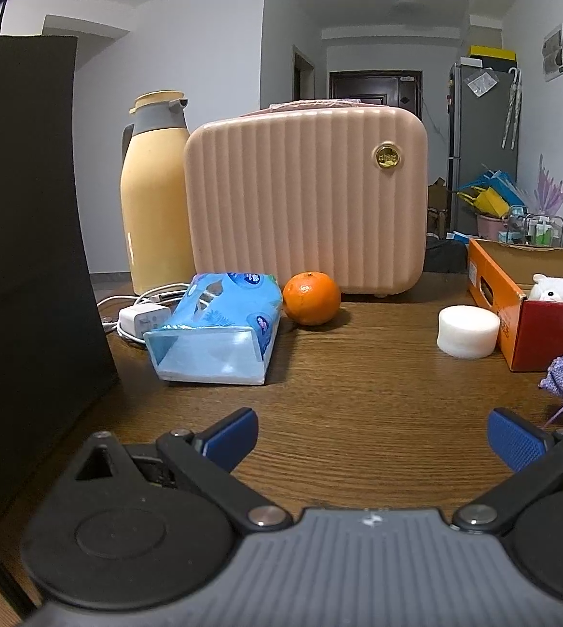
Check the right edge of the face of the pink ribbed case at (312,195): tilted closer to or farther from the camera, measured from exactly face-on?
Closer to the camera
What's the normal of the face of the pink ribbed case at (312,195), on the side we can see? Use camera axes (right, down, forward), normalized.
(-0.27, 0.41, -0.87)
